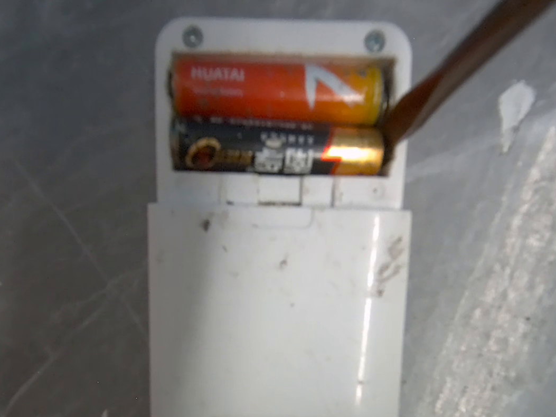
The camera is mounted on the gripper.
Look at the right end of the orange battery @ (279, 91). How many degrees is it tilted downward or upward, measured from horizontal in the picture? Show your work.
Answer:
Ends: right (387, 96); left (169, 86)
Result: 3° downward
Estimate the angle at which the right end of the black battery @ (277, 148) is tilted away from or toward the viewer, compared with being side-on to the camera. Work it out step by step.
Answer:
Ends: right (384, 151); left (170, 145)
Axis, left to right (right, down, forward): [1.00, 0.03, 0.02]
Result: 1° away from the viewer
